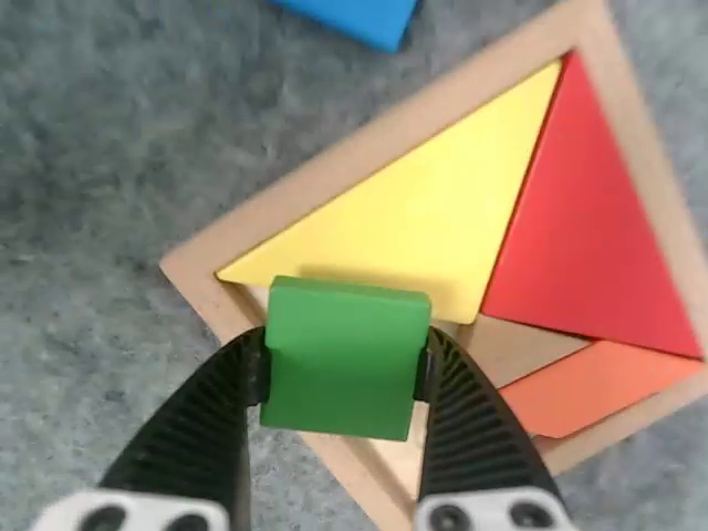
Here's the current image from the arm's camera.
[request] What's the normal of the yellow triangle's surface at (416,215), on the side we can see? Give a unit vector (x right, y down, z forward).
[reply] [0.09, 0.33, -0.94]
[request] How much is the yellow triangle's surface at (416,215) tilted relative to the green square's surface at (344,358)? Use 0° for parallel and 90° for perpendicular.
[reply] 4 deg
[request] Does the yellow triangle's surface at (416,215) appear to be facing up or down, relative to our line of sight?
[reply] Down
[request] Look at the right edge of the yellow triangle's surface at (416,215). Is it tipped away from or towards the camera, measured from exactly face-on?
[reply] Away
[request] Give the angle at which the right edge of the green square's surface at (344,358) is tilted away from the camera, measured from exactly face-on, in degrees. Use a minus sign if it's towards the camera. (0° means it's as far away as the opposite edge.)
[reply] 2
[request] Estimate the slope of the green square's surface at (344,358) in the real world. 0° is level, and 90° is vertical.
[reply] 6 deg
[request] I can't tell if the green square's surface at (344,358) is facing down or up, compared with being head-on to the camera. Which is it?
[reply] Down
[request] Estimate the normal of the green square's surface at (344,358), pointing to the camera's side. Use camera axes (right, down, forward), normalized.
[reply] [0.05, 0.27, -0.96]
